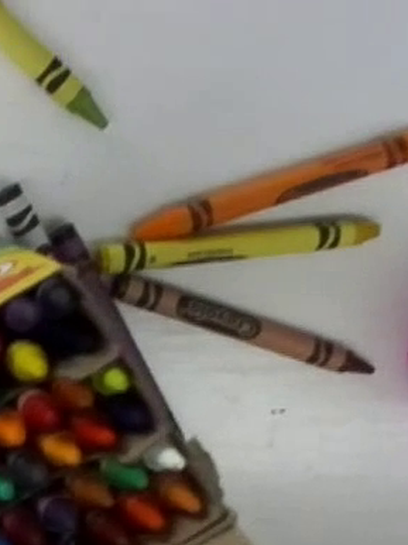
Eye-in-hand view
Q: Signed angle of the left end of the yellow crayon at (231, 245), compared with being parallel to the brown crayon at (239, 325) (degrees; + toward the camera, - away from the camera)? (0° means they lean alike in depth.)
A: -2
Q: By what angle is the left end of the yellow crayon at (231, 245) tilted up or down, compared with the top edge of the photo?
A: 6 degrees down
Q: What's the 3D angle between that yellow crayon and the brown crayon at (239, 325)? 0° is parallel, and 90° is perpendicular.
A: 24 degrees
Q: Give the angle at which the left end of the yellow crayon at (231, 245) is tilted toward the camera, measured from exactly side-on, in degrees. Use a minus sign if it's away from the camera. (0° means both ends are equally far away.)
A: 23
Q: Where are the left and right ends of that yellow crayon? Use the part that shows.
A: (97, 260) and (379, 228)
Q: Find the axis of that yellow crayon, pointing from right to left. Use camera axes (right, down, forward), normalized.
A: [-0.93, 0.07, -0.36]
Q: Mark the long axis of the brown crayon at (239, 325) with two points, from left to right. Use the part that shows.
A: (113, 282) and (374, 370)
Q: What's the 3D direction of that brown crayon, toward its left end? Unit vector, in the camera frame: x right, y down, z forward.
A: [-0.85, -0.33, -0.41]
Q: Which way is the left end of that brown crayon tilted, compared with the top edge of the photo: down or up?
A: up
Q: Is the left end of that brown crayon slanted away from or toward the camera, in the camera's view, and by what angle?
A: 27 degrees toward
